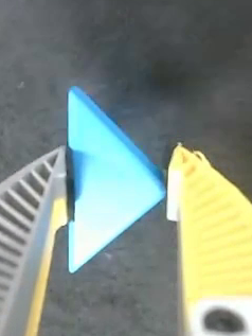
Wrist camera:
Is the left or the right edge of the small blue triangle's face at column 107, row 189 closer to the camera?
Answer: Right.
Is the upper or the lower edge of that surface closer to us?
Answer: Upper.
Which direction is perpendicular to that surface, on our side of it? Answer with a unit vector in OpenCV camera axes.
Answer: (-0.19, 0.31, -0.93)
